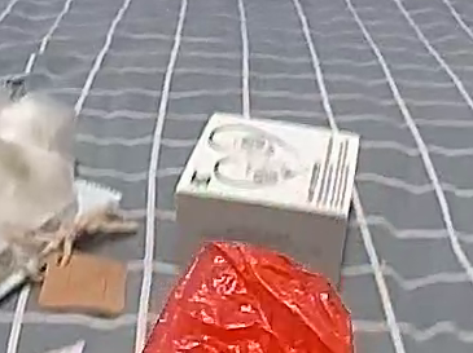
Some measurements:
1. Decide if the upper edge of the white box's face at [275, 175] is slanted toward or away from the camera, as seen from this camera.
away
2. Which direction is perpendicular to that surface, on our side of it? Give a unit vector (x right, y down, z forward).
(0.04, -0.85, -0.52)
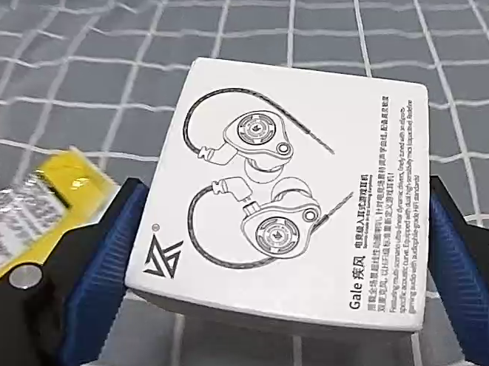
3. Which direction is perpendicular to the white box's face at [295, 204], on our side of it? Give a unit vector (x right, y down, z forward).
(-0.09, -0.41, -0.91)
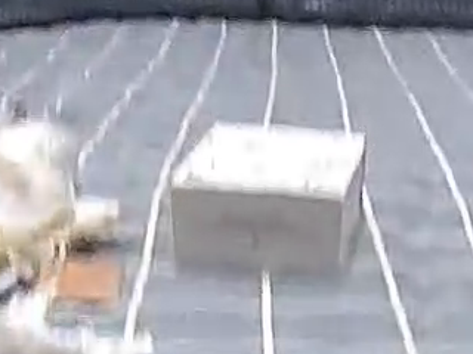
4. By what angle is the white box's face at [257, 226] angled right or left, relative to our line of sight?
13 degrees left
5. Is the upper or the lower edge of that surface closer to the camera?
upper
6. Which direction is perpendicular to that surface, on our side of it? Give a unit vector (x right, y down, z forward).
(-0.24, 0.29, -0.93)
